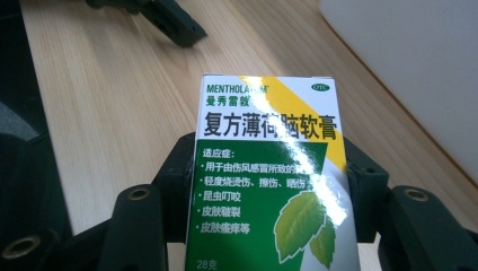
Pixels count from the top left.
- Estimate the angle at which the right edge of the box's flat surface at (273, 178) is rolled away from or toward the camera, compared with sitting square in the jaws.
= toward by 1°
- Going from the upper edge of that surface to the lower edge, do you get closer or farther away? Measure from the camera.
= closer
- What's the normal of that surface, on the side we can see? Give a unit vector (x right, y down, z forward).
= (-0.01, -0.38, -0.92)
